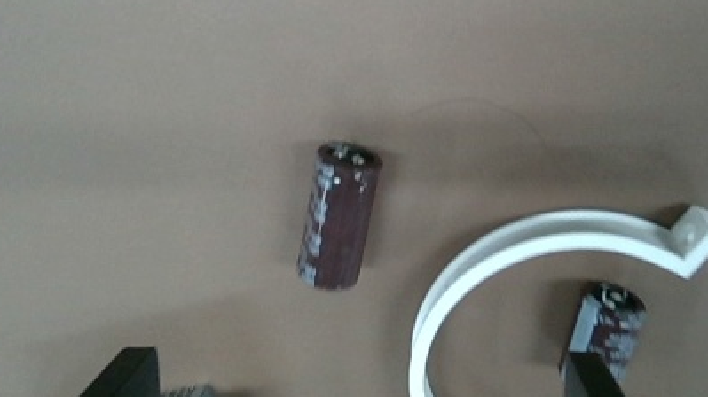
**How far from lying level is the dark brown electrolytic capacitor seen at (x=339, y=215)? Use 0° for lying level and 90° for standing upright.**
5°

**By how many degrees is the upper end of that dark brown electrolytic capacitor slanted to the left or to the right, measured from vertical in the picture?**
12° to the right

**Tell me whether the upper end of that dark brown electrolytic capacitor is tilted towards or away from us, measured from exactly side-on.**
towards us

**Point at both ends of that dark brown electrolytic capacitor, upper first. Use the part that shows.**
(x=354, y=143) and (x=324, y=289)

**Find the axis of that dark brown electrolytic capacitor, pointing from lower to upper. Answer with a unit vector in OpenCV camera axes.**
(0.19, -0.92, -0.33)

